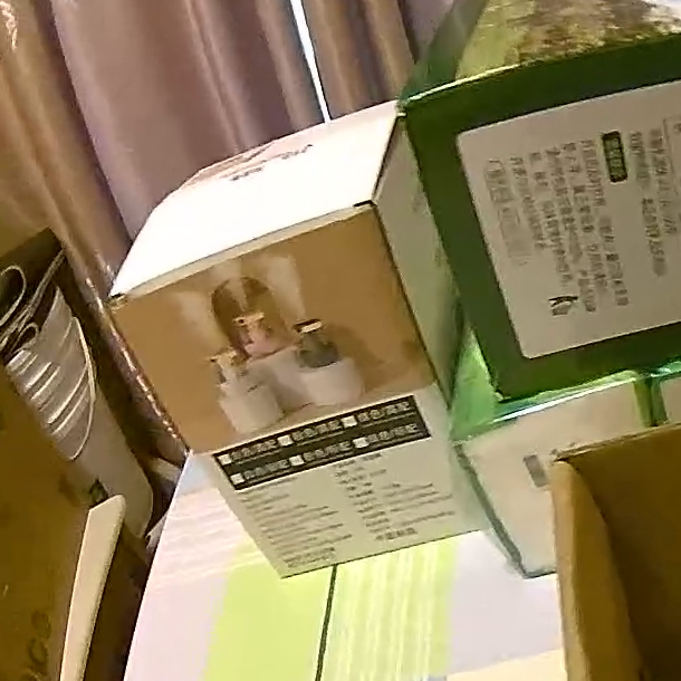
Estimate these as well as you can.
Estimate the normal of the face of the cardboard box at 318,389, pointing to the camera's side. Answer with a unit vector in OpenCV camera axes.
x=-0.17, y=0.56, z=-0.81
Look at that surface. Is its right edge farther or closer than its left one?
Closer.
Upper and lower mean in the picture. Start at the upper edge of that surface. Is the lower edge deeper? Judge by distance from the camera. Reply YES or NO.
YES
